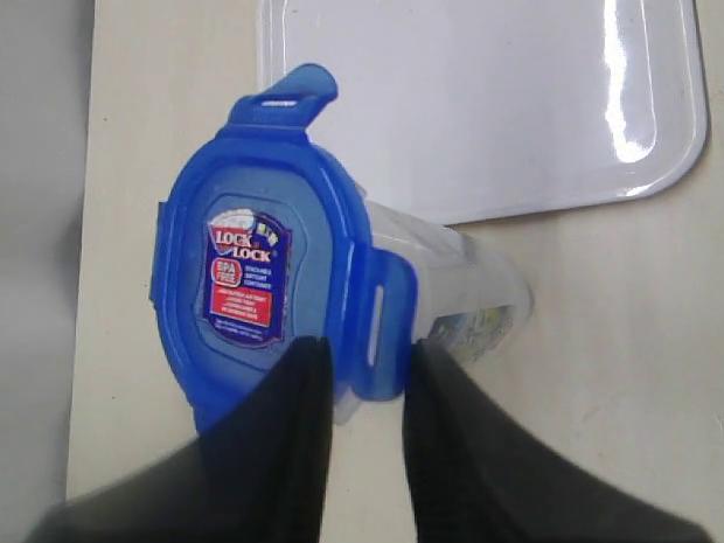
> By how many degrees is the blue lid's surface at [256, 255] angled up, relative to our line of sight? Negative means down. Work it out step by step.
Normal (right, down, forward): (-0.62, -0.01, -0.79)
Result: 3
